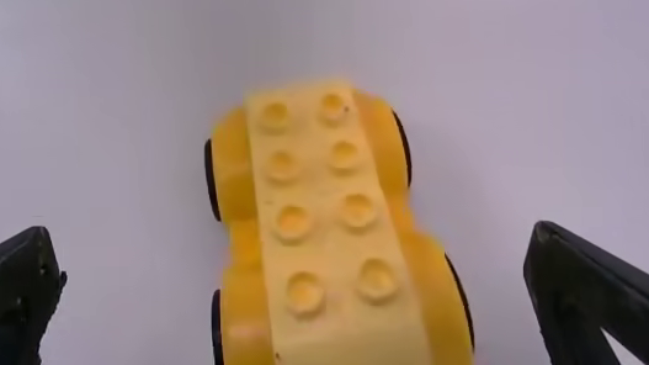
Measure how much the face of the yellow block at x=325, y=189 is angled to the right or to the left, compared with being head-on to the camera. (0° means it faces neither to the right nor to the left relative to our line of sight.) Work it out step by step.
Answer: Normal (right, down, forward): (0.03, -0.51, -0.86)
Result: Right by 2 deg
